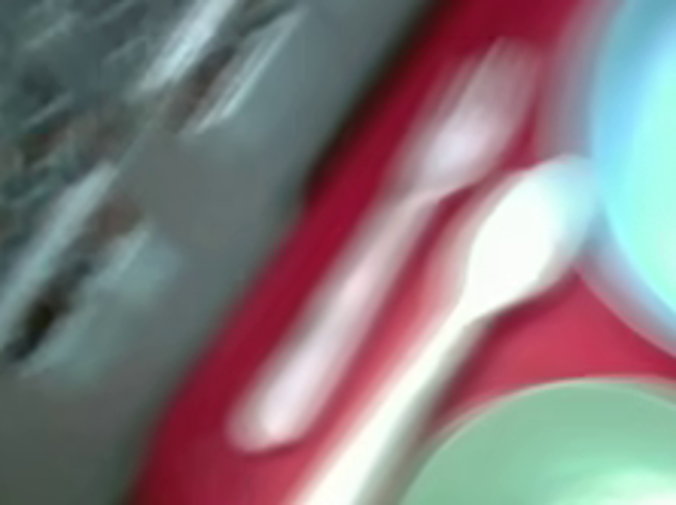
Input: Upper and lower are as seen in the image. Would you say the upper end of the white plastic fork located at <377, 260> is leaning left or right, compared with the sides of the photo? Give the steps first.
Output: Ends: upper <520, 43>; lower <249, 453>
Result: right
